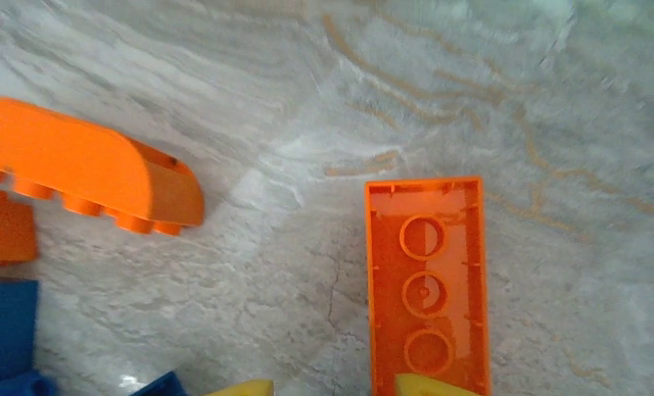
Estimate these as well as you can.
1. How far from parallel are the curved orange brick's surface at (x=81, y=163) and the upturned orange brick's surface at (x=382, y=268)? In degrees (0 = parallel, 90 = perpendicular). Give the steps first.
Normal (right, down, forward): (-0.13, -0.10, -0.99)
Other normal: (-0.08, -0.19, -0.98)
Result: 6°.
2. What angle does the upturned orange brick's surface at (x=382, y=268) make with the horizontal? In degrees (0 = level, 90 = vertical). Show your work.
Normal (right, down, forward): (-0.08, -0.19, -0.98)
Up: (-0.11, -0.13, -0.98)
Result: 4°.
